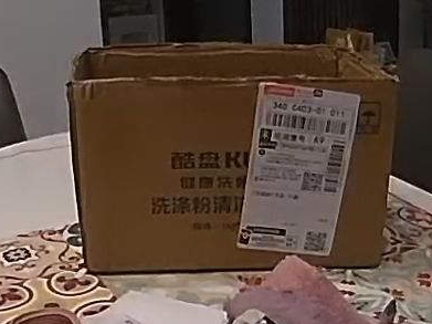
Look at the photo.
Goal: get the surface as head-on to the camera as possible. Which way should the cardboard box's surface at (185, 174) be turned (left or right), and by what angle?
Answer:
turn it left by 5 degrees
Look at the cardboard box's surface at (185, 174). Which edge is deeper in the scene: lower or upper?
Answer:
lower
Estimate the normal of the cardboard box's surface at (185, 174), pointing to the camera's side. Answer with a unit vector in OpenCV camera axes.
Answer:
[0.13, 0.33, -0.93]
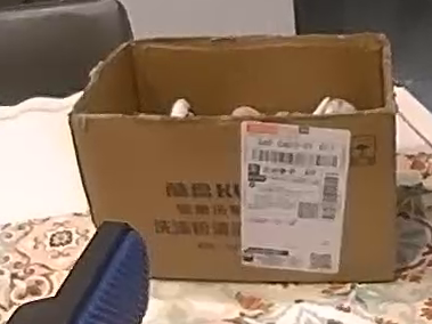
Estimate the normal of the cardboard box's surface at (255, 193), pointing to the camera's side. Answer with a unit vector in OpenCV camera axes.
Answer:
[-0.19, 0.53, -0.82]
